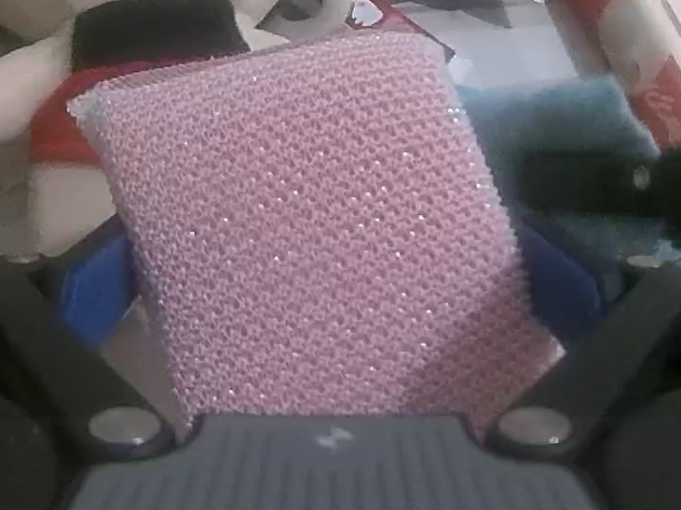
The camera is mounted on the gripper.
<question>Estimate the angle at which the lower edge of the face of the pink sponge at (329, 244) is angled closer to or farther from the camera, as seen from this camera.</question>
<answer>4 degrees closer.</answer>
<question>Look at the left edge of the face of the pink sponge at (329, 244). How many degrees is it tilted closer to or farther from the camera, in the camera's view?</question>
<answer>2 degrees closer.</answer>
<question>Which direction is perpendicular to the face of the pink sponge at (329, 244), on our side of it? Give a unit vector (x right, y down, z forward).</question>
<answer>[0.04, -0.06, -1.00]</answer>
